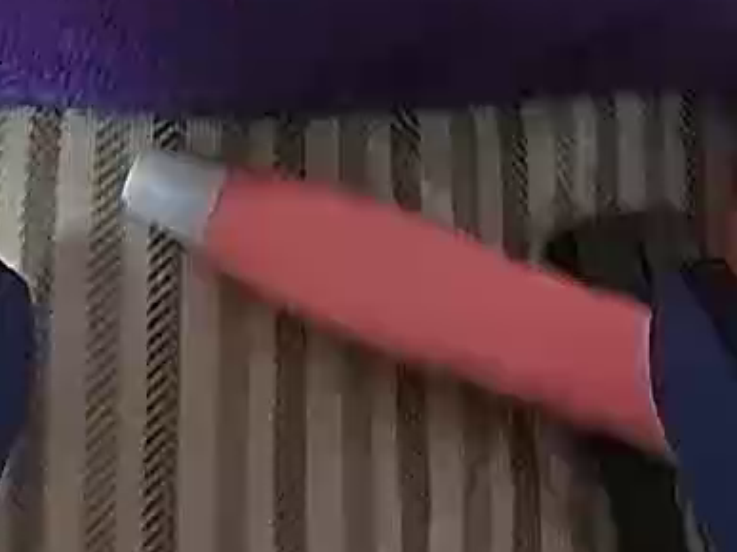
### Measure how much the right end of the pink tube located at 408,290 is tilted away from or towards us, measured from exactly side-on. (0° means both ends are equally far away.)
away from us by 4 deg

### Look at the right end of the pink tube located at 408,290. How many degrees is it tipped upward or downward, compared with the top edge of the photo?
downward by 22 deg

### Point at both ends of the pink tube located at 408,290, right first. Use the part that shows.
688,397 and 131,170

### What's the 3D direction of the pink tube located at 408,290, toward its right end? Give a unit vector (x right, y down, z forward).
[0.92, 0.39, 0.03]

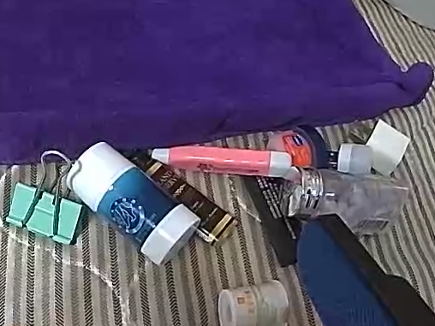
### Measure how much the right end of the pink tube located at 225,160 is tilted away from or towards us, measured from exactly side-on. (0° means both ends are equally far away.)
towards us by 5 deg

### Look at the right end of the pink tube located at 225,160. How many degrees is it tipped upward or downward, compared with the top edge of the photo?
downward by 4 deg

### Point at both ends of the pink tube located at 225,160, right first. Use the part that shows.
299,165 and 150,154

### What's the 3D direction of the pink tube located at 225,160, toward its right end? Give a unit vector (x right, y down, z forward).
[0.99, 0.08, -0.09]

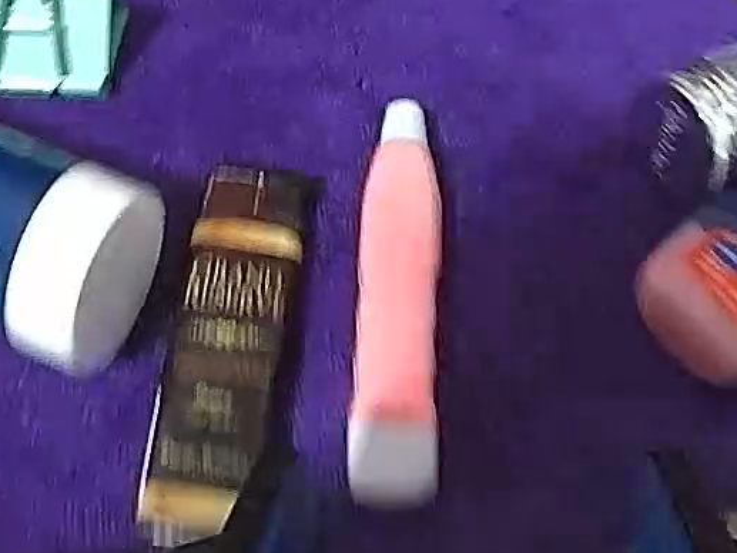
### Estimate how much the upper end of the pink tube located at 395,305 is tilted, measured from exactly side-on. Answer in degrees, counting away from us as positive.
27

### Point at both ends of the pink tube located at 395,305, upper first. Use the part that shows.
404,101 and 389,508

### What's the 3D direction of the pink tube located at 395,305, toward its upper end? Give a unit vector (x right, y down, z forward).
[0.05, -0.89, 0.45]

